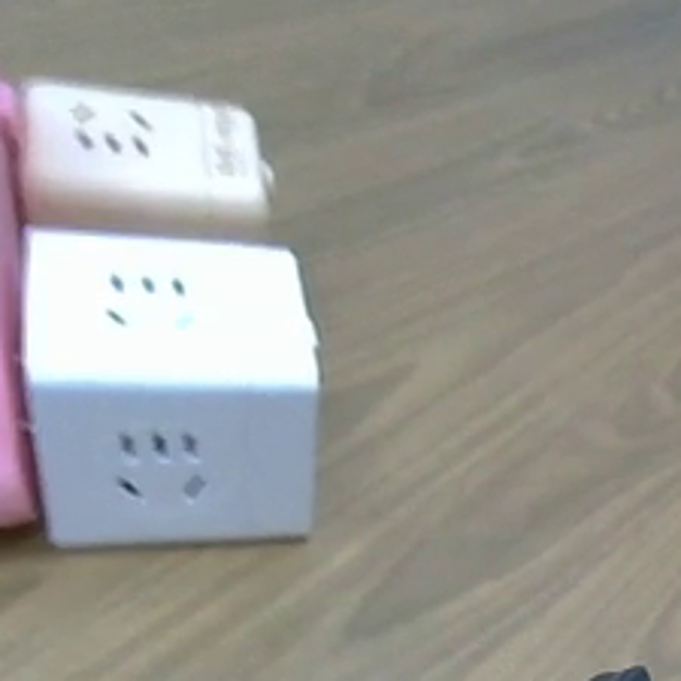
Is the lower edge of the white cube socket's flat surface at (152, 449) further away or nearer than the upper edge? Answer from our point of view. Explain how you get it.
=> Normal (right, down, forward): (0.12, 0.59, -0.80)
Result: Further away.
